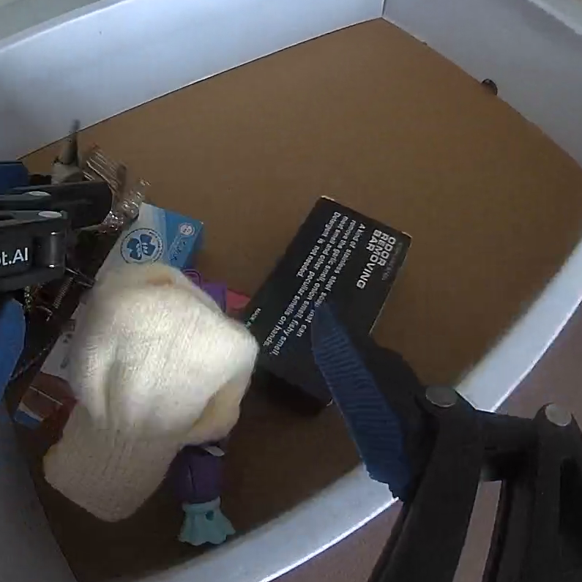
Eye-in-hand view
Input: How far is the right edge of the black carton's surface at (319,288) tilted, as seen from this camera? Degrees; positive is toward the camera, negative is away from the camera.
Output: -10
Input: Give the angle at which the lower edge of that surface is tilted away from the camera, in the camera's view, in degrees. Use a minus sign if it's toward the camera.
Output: -23
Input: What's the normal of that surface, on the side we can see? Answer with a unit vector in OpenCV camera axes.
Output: x=0.10, y=-0.38, z=-0.92
